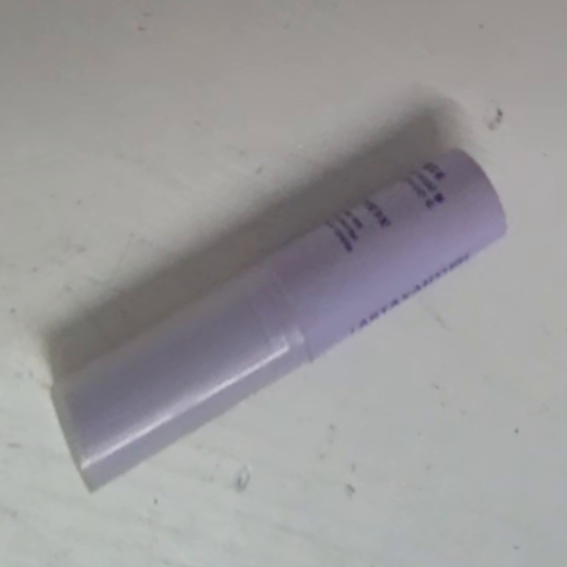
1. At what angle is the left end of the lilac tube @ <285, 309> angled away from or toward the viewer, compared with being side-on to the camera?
Toward the viewer by 4°.
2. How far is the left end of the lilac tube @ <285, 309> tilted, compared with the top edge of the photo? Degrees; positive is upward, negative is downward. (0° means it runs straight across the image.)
-33
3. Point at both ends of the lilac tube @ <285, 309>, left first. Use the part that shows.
<70, 448> and <486, 178>
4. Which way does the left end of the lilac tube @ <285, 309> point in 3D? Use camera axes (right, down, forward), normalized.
x=-0.86, y=0.50, z=-0.08
